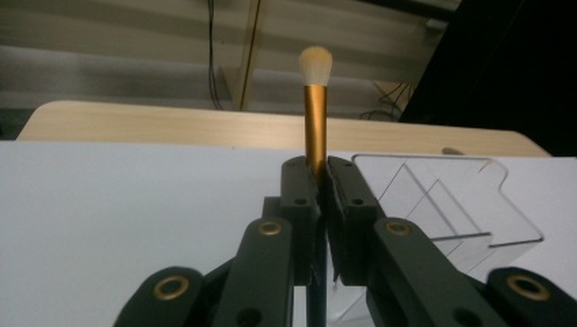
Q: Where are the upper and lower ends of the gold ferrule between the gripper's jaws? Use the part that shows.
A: (317, 84) and (317, 184)
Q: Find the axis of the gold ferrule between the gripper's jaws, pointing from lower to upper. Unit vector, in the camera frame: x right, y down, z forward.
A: (-0.01, -1.00, -0.09)
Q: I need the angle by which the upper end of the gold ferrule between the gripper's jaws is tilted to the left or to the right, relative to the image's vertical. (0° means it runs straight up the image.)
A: 0°.
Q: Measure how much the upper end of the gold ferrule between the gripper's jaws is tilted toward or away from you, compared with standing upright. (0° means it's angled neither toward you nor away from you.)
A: 34° away from me.
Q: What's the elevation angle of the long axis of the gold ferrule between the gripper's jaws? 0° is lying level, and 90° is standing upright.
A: 50°.
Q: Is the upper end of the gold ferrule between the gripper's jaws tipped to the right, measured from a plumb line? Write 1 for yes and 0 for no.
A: 0
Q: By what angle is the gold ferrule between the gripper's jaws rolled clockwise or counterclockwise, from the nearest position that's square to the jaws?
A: 1° counterclockwise.
